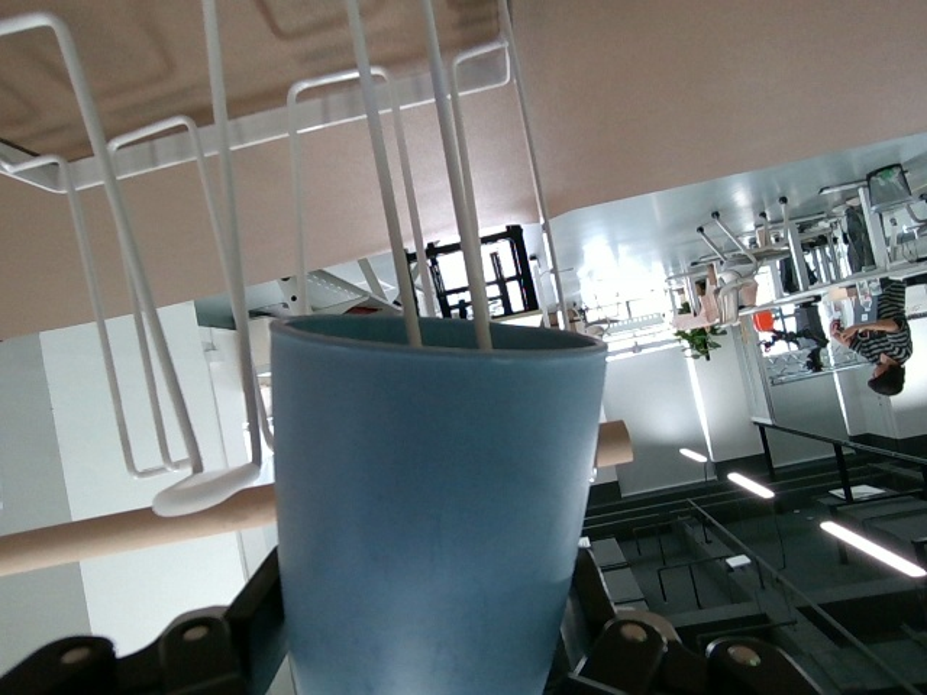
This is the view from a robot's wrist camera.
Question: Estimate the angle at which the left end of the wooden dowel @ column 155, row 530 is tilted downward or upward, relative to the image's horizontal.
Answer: Downward by 9 degrees.

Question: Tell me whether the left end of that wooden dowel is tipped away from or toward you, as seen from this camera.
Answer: Away from me.

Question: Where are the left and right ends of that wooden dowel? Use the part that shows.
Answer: column 0, row 556 and column 278, row 510

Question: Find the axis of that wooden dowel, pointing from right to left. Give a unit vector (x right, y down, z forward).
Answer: x=-0.97, y=0.20, z=0.15

